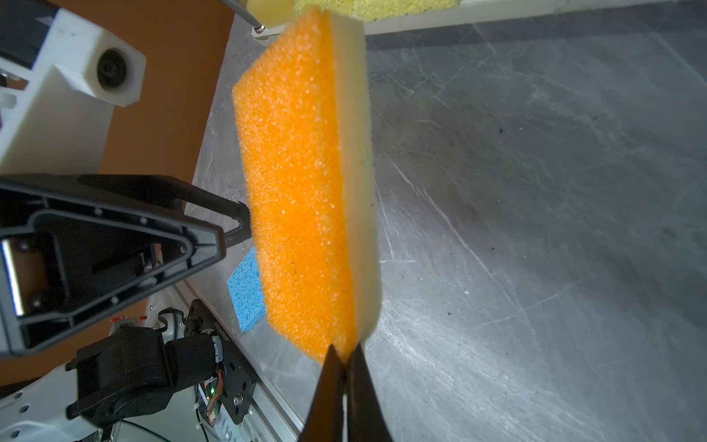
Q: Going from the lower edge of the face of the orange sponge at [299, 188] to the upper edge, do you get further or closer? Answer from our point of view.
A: closer
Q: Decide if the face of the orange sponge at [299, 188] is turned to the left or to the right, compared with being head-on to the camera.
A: left
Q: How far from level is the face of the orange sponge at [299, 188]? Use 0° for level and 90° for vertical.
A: 21 degrees
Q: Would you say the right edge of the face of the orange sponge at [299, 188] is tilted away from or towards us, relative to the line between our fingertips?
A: towards
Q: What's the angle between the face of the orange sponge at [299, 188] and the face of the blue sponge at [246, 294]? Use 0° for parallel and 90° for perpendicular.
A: 20 degrees
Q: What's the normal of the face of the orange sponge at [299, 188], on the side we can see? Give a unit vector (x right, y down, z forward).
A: (-0.73, 0.18, -0.66)
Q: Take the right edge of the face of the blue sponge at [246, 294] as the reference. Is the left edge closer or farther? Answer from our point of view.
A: farther
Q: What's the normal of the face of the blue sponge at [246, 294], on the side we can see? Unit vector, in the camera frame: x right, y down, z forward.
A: (-0.55, -0.08, -0.83)
